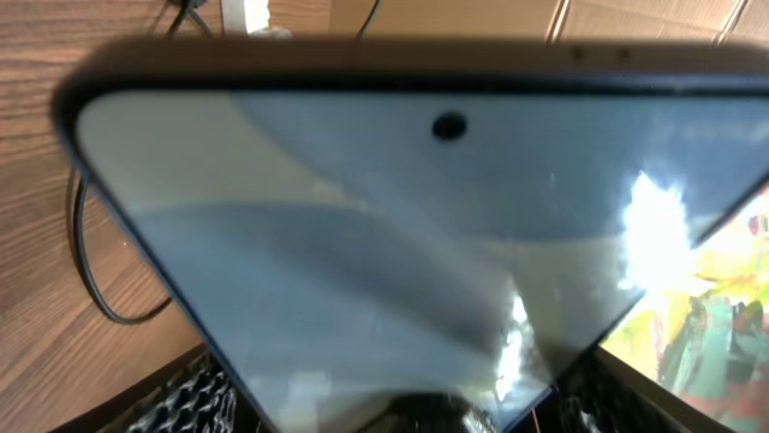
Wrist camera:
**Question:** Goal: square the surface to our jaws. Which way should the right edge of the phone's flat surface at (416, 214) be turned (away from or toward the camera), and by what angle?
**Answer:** Turn it 2 degrees toward the camera.

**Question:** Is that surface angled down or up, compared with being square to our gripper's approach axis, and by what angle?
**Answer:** 13 degrees down.

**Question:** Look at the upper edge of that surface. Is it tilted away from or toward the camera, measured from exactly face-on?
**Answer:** Toward.

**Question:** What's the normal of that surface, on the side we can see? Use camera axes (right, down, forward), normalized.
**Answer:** x=0.03, y=0.62, z=-0.78

